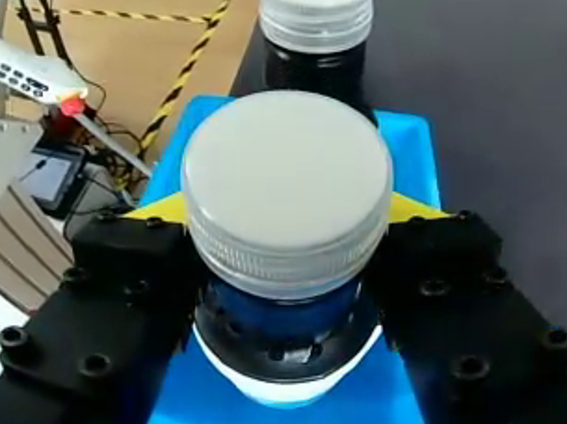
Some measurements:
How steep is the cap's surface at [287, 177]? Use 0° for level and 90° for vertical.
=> 10°
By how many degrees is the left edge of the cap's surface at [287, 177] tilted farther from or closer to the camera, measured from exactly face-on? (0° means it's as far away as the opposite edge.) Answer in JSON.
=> {"direction": "none", "degrees": 0}
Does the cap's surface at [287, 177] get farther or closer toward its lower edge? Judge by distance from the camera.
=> closer
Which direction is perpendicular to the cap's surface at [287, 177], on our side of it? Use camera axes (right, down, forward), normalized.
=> [-0.02, -0.36, -0.93]
